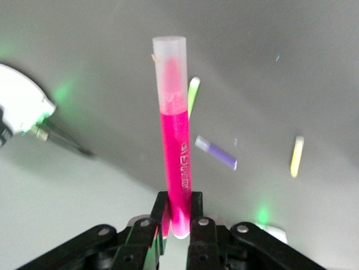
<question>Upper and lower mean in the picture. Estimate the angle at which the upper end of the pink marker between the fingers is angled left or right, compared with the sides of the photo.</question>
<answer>left by 5°</answer>
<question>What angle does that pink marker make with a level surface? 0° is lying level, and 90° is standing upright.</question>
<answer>22°</answer>
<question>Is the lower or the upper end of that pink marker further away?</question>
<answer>lower</answer>
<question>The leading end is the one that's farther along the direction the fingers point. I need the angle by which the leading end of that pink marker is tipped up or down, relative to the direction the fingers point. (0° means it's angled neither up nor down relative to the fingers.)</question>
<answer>down by 66°</answer>
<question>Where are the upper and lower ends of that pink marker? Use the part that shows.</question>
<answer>column 167, row 36 and column 183, row 238</answer>
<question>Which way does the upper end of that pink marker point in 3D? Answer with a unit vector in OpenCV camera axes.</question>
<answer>(-0.06, -0.86, -0.51)</answer>
